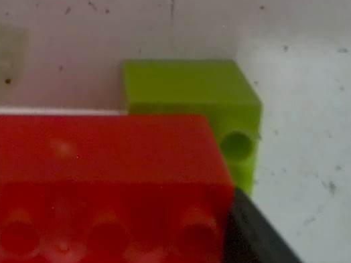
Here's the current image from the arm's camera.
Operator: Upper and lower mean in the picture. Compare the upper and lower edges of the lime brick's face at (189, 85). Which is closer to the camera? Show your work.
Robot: Normal (right, down, forward): (0.09, -0.79, -0.61)
Result: the lower edge
